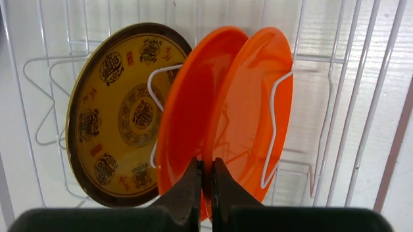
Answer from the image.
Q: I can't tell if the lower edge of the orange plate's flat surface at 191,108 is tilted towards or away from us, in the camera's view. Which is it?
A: Away from us.
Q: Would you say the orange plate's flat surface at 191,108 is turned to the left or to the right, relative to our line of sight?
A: To the right.
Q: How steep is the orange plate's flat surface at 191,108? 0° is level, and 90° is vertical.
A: 66°.
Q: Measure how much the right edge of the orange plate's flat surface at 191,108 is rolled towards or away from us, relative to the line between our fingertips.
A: Away from us by 52°.
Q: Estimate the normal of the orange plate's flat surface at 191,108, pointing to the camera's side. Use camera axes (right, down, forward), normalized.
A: [0.79, 0.17, -0.59]
